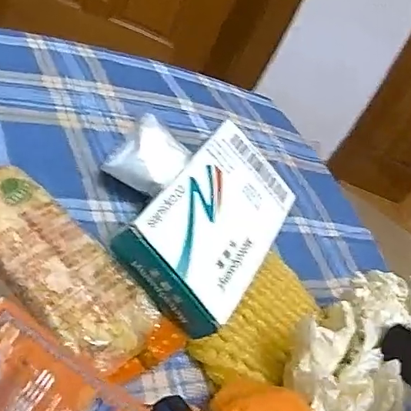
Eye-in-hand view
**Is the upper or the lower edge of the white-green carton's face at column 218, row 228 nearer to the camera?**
The lower edge.

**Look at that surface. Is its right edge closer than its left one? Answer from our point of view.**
No.

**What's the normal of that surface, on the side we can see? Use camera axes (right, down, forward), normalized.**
(0.61, -0.43, -0.67)

